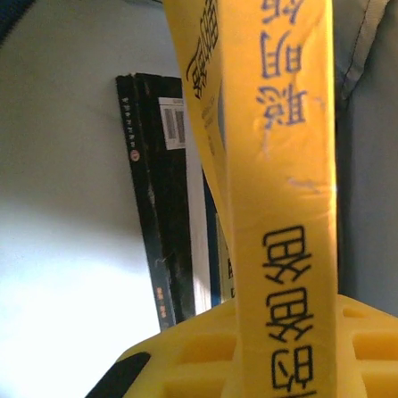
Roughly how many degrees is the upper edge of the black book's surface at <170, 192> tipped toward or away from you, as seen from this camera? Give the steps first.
Normal (right, down, forward): (0.54, 0.00, -0.84)
Result: 1° away from me

